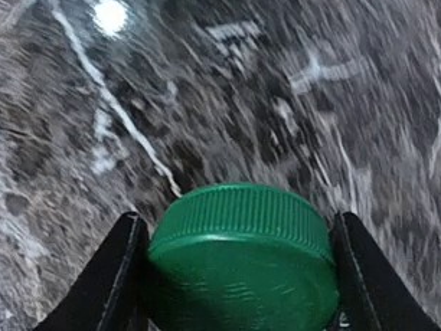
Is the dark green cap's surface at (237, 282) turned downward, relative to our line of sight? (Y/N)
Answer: Y
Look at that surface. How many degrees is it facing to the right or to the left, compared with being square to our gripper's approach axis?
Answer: 5° left
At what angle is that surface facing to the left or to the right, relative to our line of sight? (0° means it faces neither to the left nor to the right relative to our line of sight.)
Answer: 7° left
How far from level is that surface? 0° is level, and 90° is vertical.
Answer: 41°
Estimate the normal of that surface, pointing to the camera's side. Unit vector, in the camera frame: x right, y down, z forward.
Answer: [-0.12, 0.51, -0.85]
